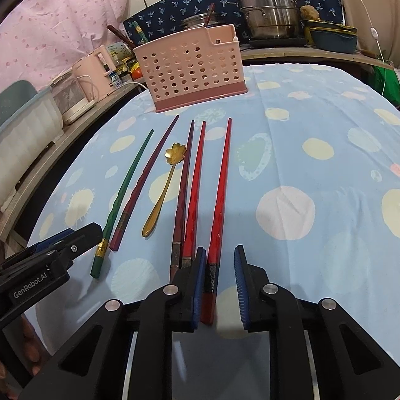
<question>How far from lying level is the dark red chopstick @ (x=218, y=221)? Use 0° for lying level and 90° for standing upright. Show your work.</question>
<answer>Ends: upper (x=229, y=118); lower (x=206, y=324)
Axis, lower to upper (right, down, forward): (0.15, -0.77, 0.62)
Up: (-0.30, -0.62, -0.72)
Result: 1 deg.</answer>
